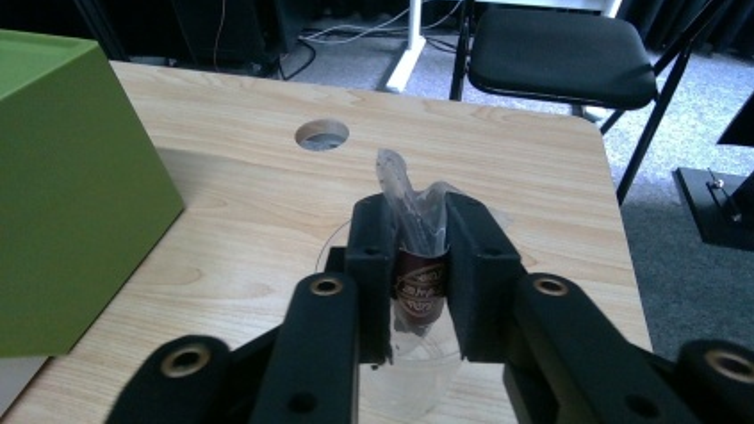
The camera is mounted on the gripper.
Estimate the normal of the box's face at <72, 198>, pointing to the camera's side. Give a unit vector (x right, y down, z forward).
(0.97, 0.17, -0.17)
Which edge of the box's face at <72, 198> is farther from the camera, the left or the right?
the right edge
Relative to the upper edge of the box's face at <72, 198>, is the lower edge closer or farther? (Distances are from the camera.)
farther
